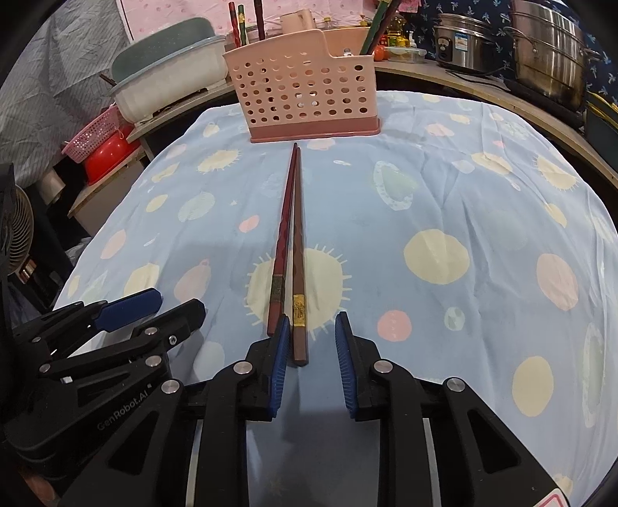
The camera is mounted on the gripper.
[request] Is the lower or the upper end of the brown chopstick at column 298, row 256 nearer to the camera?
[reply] Lower
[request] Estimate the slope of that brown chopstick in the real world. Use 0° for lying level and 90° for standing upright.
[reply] 1°
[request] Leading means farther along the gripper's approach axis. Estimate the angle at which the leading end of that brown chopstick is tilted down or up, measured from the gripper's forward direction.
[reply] 35° up
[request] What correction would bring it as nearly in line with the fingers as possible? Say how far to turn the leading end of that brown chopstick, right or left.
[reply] Turn it 3° right
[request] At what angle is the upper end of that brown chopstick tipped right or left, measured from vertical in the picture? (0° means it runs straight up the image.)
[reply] 1° left
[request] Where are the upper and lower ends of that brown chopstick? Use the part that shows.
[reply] column 298, row 147 and column 300, row 365
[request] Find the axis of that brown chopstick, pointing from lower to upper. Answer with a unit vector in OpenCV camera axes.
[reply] (-0.04, -0.74, 0.67)
